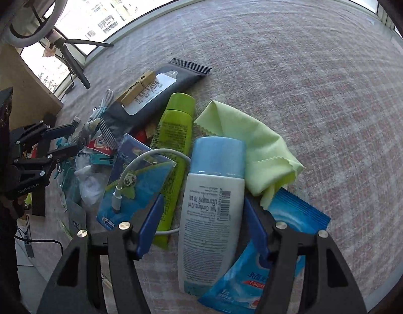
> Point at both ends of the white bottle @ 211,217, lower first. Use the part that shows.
195,295 and 222,137
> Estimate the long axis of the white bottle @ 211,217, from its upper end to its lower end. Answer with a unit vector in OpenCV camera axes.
(-0.15, 0.97, -0.20)
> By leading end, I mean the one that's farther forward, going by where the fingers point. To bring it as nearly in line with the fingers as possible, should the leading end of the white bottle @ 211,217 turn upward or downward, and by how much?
turn it down by 63°
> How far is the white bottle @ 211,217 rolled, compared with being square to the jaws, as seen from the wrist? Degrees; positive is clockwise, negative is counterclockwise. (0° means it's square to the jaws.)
10
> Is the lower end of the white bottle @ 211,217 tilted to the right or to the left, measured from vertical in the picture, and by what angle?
left by 10°
